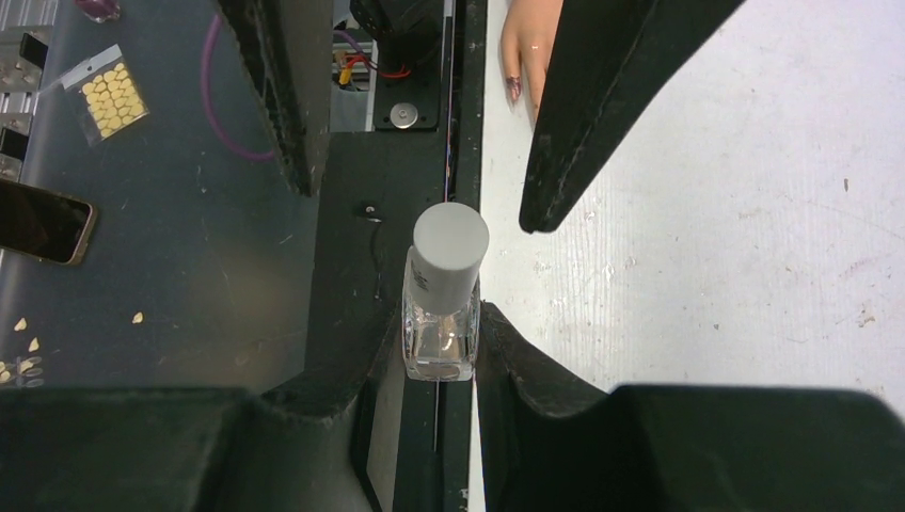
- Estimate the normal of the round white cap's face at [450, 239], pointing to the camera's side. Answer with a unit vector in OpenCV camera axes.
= x=0.04, y=-0.29, z=-0.96
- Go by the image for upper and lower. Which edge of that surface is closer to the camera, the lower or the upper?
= Lower
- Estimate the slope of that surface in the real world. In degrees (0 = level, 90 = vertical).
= 11°
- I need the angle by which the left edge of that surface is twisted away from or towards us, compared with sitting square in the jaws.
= Towards by 2°
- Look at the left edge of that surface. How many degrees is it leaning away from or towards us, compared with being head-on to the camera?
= Towards by 2°
